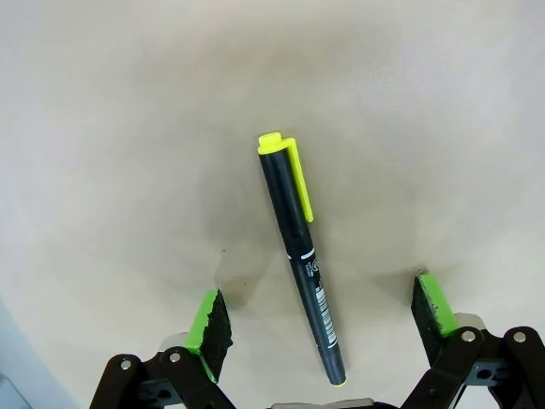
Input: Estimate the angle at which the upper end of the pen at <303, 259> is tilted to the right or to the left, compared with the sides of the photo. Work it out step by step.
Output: Ends: upper <271, 133>; lower <336, 386>
Result: Left by 14 degrees.
